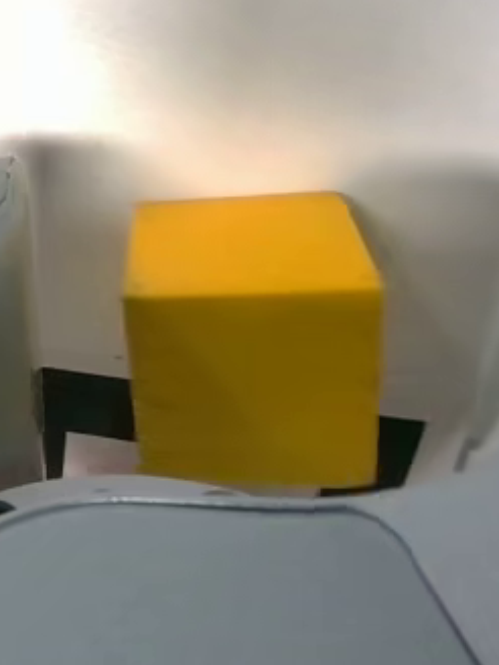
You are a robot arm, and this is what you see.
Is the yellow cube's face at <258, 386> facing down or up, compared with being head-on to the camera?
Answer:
down
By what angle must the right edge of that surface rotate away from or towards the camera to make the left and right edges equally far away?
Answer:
turn it 7° towards the camera
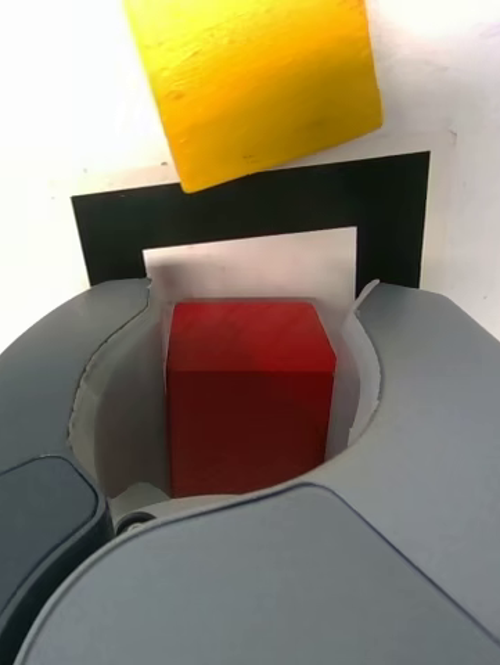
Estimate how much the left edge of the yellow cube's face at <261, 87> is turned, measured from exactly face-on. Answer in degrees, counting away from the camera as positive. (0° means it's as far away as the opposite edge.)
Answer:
-7
